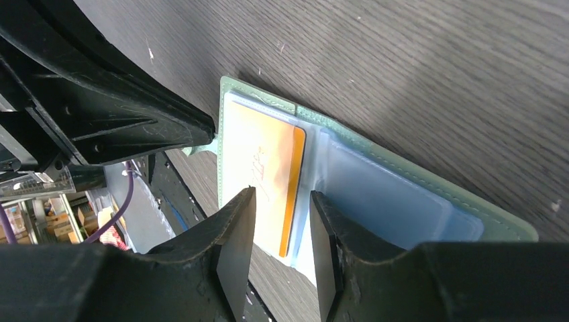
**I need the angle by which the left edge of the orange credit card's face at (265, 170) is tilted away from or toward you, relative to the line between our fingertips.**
away by 39 degrees

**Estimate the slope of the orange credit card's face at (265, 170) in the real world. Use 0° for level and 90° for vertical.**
8 degrees

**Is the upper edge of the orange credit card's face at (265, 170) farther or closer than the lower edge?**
closer

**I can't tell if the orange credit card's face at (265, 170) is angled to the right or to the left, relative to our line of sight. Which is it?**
left

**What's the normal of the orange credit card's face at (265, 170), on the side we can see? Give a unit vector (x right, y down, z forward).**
(-0.64, 0.28, -0.71)

